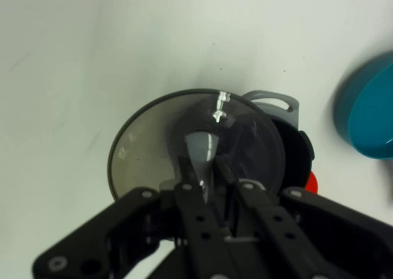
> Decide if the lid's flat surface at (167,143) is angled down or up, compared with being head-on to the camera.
Down
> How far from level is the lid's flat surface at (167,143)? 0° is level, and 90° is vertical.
7°
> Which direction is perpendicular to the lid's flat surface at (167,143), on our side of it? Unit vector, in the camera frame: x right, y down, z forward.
(0.16, 0.33, -0.93)
